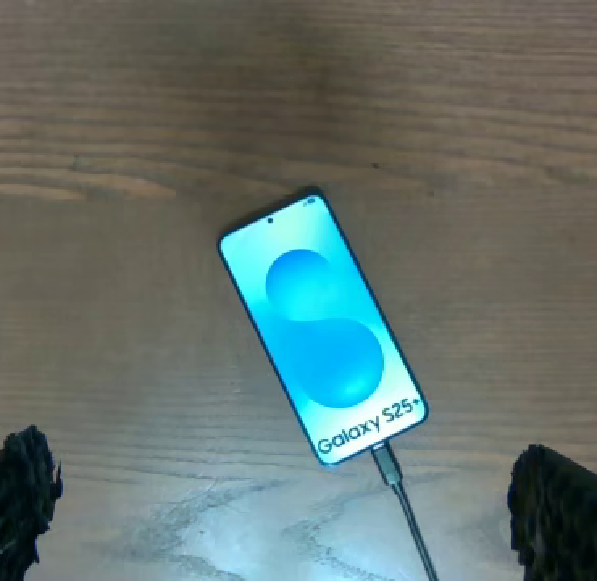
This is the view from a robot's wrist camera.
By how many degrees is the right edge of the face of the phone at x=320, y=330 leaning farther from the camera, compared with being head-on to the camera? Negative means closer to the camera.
3
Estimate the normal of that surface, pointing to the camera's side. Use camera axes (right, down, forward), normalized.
x=0.01, y=-0.07, z=-1.00
